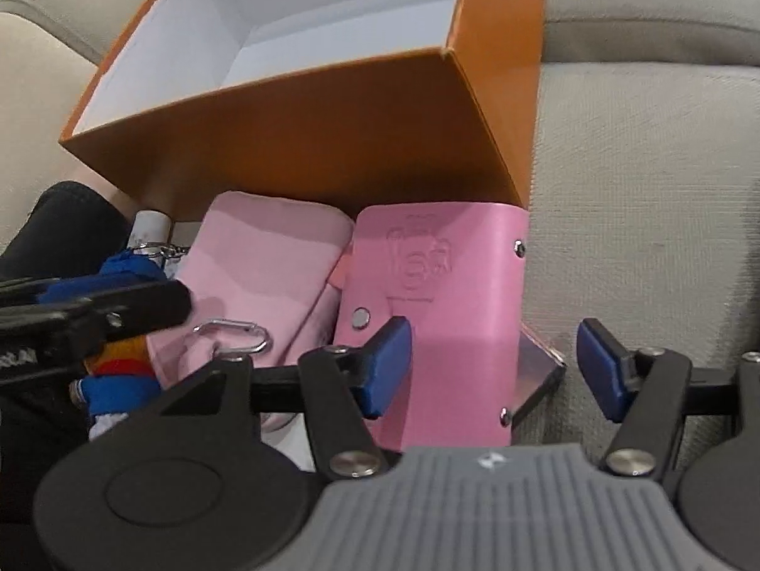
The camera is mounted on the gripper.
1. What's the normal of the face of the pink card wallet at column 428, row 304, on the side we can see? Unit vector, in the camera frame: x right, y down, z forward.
x=-0.49, y=-0.30, z=-0.82
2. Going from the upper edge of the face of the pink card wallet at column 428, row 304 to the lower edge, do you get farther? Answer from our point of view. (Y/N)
N
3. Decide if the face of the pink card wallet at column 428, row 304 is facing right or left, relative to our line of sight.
left
